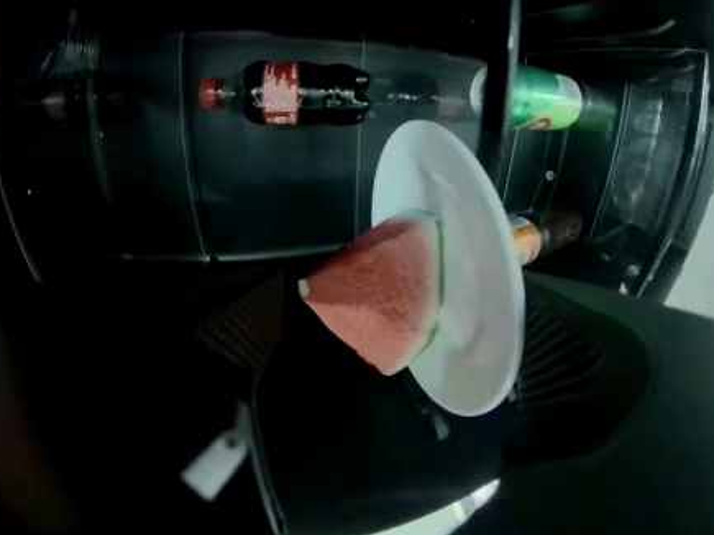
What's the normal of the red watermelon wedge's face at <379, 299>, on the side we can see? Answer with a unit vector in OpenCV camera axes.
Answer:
(-0.06, 0.43, -0.90)
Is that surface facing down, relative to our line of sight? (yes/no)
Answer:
yes
